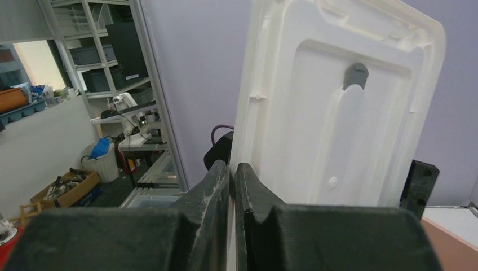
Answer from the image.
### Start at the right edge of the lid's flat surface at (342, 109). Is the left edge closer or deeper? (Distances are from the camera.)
Closer

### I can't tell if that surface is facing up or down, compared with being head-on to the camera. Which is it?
Down

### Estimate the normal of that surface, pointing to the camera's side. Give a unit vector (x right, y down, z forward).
x=0.26, y=0.28, z=-0.92

